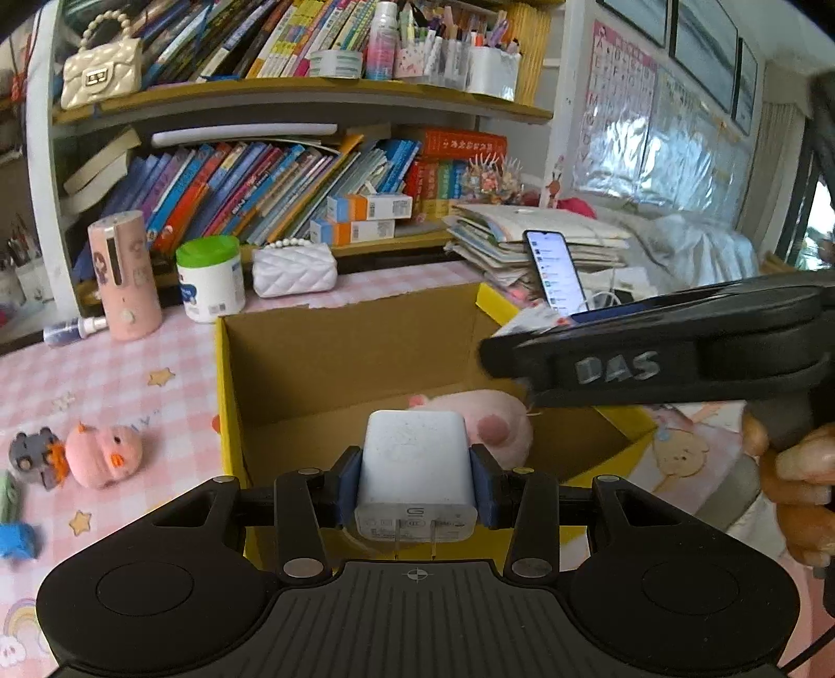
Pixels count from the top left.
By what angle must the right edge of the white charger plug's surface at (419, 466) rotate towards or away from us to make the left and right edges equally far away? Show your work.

Normal (right, down, forward): x=-0.02, y=-0.83, z=-0.56
Result: Turn it away from us by 1°.

